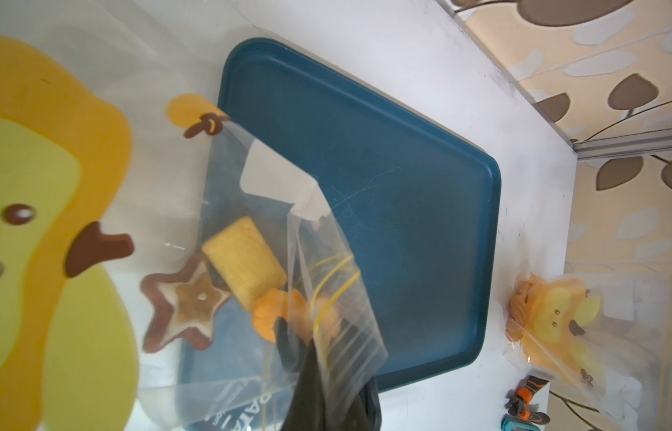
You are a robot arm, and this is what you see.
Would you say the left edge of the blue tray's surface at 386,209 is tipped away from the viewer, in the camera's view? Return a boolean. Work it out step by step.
Normal (right, down, forward): (0.54, 0.05, -0.84)
Result: False
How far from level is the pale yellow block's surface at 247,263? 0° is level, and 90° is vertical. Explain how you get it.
Normal (right, down, forward): (0.22, -0.15, -0.96)
Up: (0.55, 0.02, -0.84)
Result: 23 deg.
